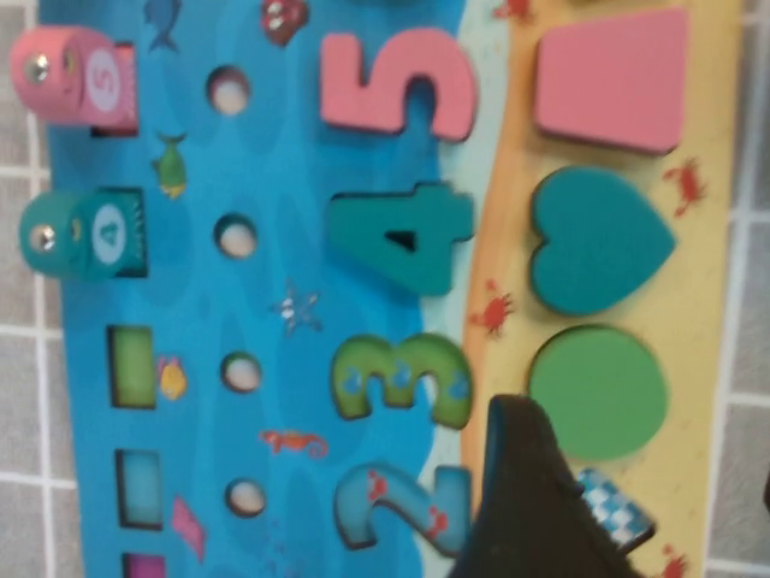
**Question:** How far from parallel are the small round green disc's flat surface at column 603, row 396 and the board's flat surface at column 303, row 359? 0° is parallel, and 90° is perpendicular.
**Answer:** 2°.

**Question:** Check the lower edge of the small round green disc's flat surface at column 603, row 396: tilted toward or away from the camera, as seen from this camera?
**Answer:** Away.

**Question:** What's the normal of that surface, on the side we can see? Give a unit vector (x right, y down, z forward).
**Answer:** x=-0.16, y=0.11, z=-0.98

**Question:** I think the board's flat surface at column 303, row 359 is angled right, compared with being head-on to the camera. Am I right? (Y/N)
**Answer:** N

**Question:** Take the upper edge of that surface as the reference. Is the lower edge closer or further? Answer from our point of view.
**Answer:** Further.

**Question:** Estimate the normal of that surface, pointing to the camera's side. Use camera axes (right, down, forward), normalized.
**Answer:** x=-0.18, y=0.14, z=-0.97

